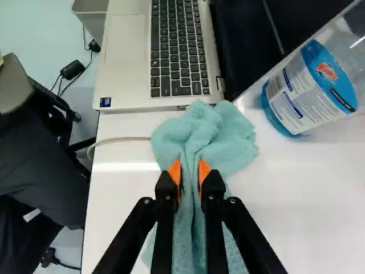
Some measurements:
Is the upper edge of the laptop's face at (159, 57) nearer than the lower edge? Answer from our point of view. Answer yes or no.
No
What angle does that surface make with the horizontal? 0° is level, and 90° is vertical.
1 deg
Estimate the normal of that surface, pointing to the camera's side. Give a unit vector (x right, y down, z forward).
[-0.01, -0.30, -0.96]
